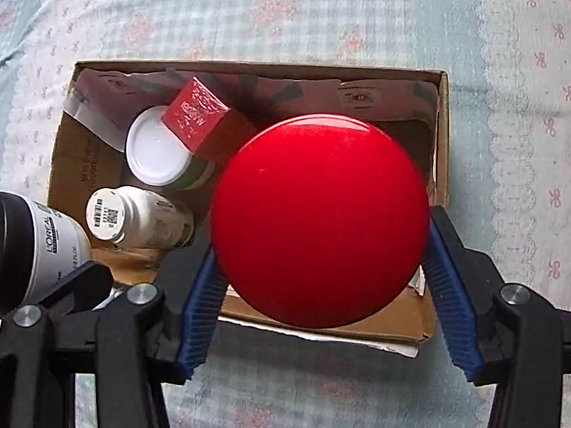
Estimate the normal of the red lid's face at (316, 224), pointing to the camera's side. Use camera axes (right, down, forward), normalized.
x=-0.12, y=0.10, z=-0.99
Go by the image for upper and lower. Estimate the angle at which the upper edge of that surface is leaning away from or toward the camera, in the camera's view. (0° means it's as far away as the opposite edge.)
Toward the camera by 7 degrees
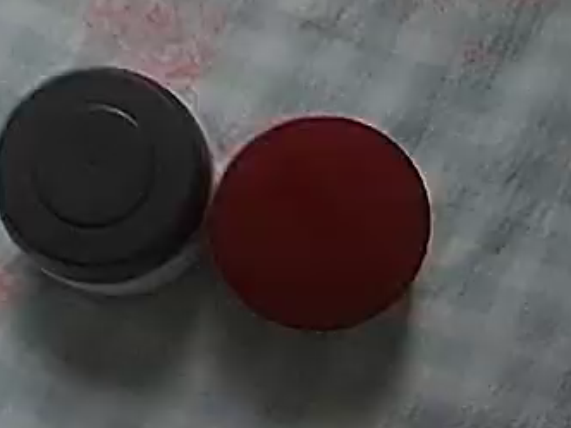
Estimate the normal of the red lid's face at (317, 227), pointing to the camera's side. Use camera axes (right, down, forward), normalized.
x=-0.02, y=-0.13, z=-0.99
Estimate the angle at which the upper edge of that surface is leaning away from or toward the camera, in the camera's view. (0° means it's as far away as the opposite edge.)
Away from the camera by 7 degrees
